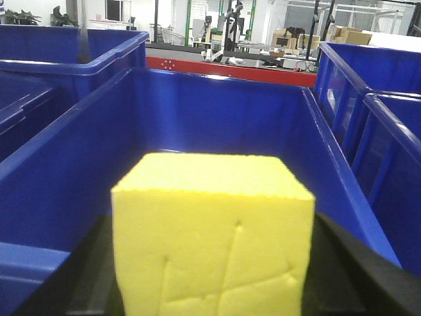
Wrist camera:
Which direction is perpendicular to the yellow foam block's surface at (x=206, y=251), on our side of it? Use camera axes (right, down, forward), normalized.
x=0.07, y=0.34, z=-0.94
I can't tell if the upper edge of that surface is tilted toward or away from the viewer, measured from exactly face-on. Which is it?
Toward.
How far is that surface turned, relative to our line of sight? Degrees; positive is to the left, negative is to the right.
-4
